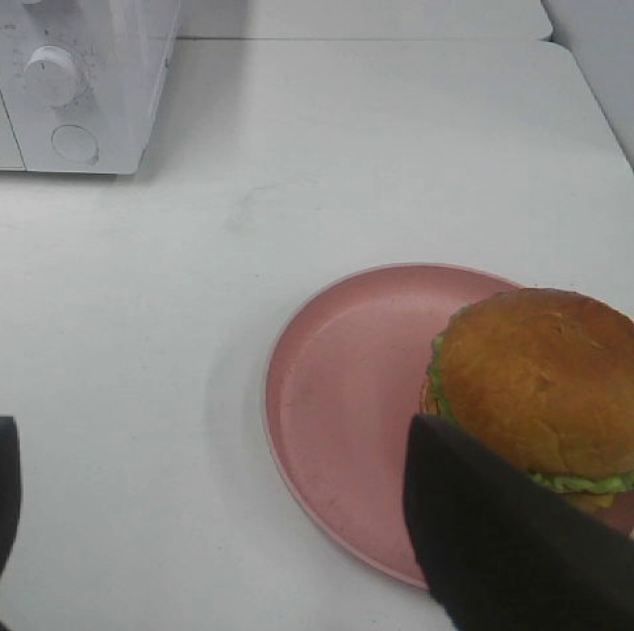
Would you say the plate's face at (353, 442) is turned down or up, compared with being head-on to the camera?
up

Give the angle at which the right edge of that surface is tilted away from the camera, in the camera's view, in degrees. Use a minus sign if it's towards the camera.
9

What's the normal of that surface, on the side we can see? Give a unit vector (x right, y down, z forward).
[0.09, -0.60, -0.80]

